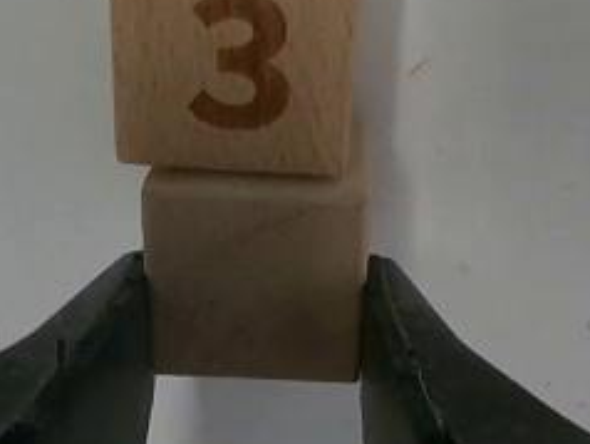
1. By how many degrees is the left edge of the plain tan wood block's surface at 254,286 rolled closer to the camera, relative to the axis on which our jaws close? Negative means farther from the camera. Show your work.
Normal (right, down, forward): [-0.02, 0.45, -0.89]
Line between the fingertips: [1.00, 0.00, -0.01]
Result: -1
